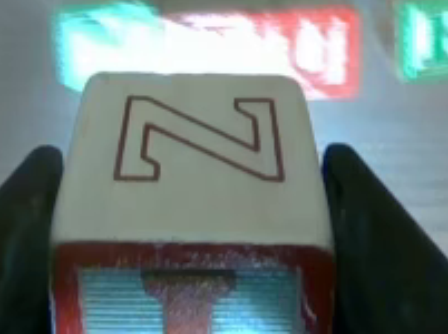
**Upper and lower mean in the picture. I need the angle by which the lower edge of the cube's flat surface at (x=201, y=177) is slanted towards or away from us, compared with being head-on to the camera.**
47 deg towards us.

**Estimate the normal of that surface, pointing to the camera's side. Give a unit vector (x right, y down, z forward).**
(0.02, -0.74, -0.67)

